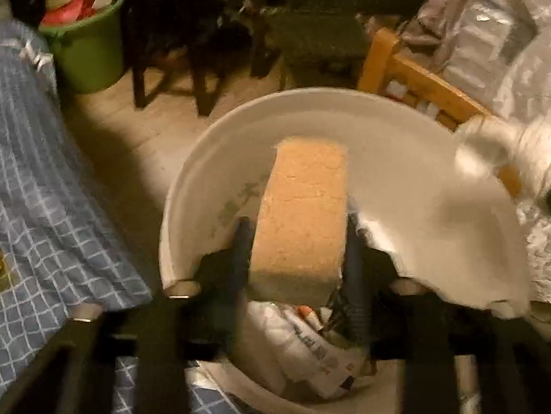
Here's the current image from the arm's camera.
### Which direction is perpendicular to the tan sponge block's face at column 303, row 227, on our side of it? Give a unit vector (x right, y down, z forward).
(0.06, -0.45, -0.89)

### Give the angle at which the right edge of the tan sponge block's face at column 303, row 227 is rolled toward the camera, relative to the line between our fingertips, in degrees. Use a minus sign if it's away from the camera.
-6

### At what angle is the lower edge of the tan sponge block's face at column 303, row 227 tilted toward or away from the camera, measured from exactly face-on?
Toward by 23°.

